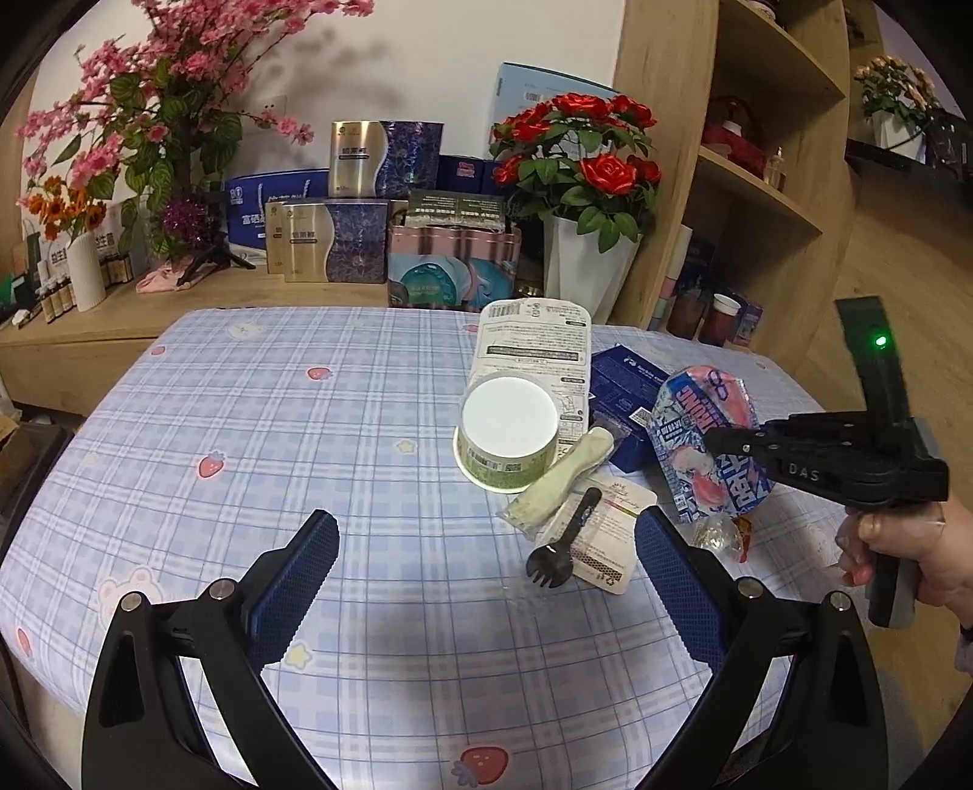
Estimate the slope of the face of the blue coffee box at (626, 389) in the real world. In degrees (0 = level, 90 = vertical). 4°
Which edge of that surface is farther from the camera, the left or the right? right
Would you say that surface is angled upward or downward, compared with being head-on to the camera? up
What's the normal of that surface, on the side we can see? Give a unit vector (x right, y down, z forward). [0.15, -0.77, -0.62]
